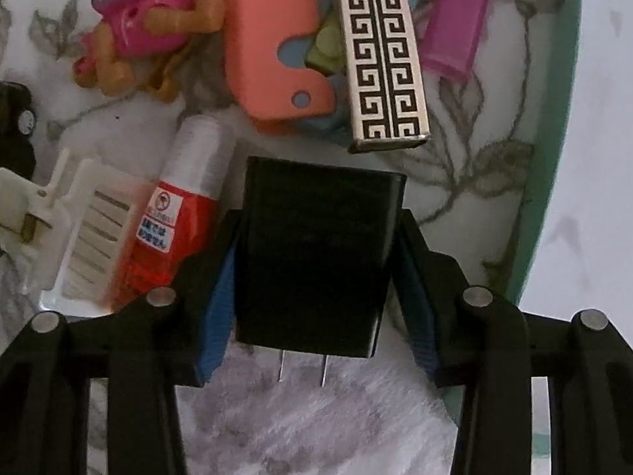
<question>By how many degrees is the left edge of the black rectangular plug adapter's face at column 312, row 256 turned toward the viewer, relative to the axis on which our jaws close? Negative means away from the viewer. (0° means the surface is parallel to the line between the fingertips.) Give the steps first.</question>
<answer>Normal (right, down, forward): [-0.01, 0.21, -0.98]
Line between the fingertips: [1.00, 0.00, 0.01]
Result: -1</answer>
